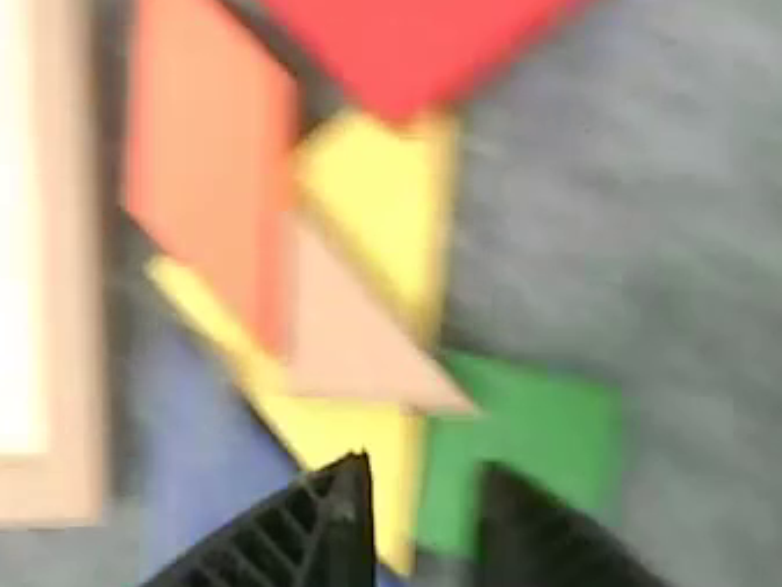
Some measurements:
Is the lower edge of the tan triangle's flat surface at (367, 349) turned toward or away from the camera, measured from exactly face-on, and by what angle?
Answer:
3 degrees away from the camera
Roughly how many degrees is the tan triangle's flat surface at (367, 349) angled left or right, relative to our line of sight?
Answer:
13 degrees left
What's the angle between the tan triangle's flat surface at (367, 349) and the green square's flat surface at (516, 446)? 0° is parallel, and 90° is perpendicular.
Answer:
12 degrees
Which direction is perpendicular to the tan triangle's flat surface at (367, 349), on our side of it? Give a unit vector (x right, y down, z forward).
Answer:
(-0.20, -0.01, -0.98)
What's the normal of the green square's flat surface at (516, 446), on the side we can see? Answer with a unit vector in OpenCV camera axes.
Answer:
(0.01, 0.03, -1.00)
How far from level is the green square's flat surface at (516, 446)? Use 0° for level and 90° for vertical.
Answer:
0 degrees
